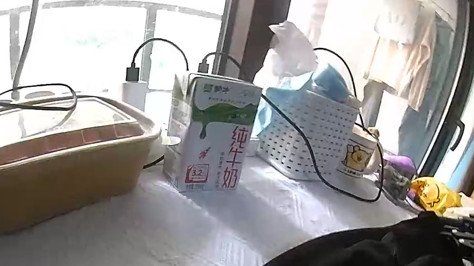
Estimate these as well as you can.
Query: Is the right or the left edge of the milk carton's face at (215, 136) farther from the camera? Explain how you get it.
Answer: Normal (right, down, forward): (0.53, 0.33, -0.78)
Result: Right.
